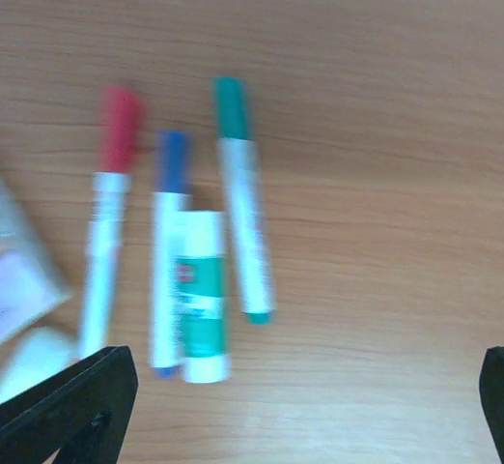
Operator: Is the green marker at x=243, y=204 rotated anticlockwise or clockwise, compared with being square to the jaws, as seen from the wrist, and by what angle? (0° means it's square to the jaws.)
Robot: 8° anticlockwise
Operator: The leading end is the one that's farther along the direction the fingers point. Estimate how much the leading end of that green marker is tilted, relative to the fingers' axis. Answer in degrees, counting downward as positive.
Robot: -67
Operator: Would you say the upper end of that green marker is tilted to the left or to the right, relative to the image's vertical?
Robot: To the left
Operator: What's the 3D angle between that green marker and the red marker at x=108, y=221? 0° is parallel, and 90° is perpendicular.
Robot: 17°
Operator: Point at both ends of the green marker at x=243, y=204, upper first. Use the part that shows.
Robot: x=225, y=76 and x=261, y=324
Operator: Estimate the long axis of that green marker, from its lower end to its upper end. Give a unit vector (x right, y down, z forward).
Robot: (-0.14, -0.99, -0.01)
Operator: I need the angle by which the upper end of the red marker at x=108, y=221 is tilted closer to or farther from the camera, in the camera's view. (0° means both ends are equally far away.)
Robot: 4° closer to the camera
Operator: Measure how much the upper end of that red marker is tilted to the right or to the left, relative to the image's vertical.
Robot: 8° to the right
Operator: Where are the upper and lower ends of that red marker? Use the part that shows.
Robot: x=127, y=88 and x=90, y=357
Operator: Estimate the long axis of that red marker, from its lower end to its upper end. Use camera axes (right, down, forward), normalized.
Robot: (0.15, -0.99, -0.04)
